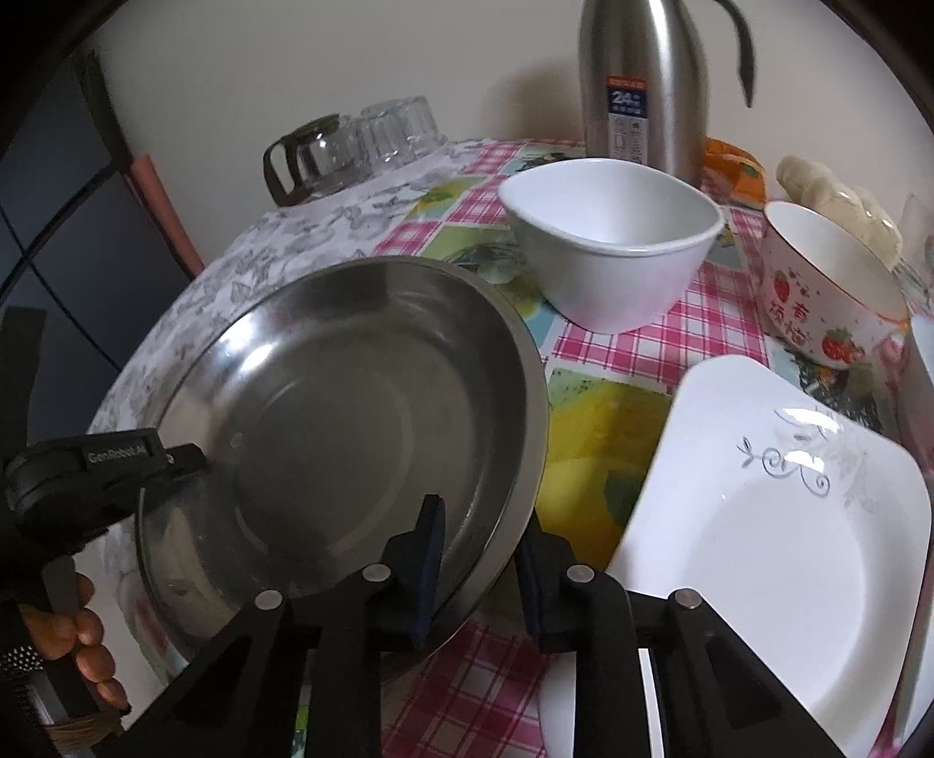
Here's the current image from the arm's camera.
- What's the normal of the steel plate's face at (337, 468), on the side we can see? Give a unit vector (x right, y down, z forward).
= [-0.21, -0.59, -0.78]
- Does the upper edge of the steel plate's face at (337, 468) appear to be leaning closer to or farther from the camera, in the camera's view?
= Farther from the camera.
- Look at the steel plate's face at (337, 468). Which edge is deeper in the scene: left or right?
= The left edge.
